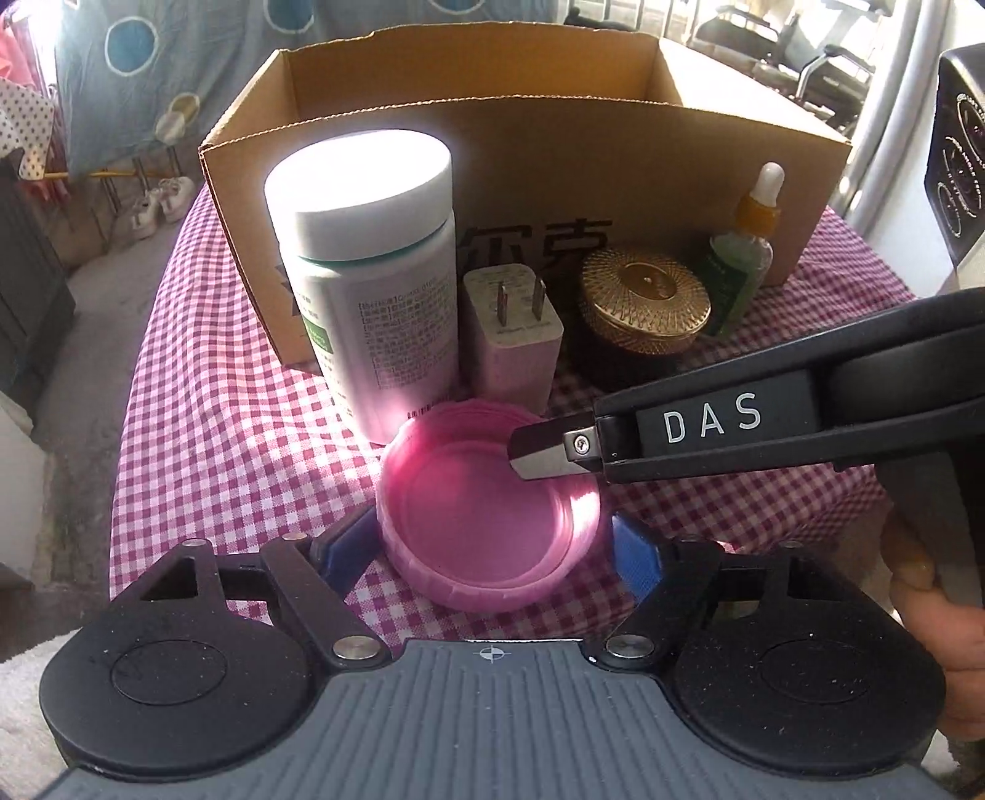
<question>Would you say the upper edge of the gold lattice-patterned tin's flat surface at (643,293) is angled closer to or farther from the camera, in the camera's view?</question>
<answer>farther from the camera</answer>
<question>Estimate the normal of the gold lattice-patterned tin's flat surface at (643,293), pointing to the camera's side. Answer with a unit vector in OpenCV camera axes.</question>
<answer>x=0.04, y=-0.55, z=-0.83</answer>
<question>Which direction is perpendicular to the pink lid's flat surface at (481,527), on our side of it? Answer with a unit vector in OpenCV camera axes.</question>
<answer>x=0.09, y=-0.56, z=-0.82</answer>
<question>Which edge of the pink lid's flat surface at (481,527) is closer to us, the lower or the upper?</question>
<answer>the lower edge</answer>
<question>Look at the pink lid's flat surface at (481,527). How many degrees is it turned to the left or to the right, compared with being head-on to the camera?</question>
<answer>4° to the right</answer>
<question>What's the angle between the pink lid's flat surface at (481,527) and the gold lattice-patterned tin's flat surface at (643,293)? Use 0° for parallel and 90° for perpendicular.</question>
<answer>3°</answer>
